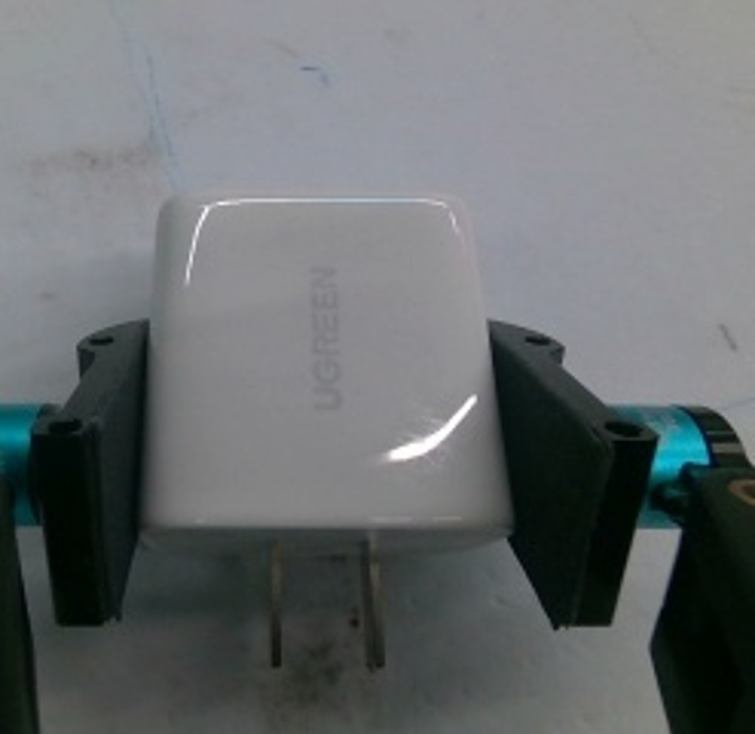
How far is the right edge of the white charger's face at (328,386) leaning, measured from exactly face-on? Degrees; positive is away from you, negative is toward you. 8
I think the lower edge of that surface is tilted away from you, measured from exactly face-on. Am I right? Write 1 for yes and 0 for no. 0
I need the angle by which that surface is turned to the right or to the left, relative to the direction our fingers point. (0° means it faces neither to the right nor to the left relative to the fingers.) 2 degrees right
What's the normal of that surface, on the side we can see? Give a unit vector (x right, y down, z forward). x=0.19, y=-0.39, z=-0.90
